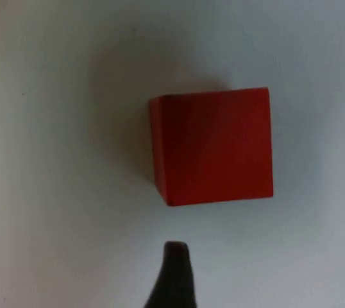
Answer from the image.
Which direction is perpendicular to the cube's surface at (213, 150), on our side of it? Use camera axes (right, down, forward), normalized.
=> [0.14, 0.05, -0.99]
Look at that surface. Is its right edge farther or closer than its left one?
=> Farther.
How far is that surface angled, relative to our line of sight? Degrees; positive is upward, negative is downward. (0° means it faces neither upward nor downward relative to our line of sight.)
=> -2
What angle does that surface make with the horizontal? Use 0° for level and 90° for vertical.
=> 1 degree.
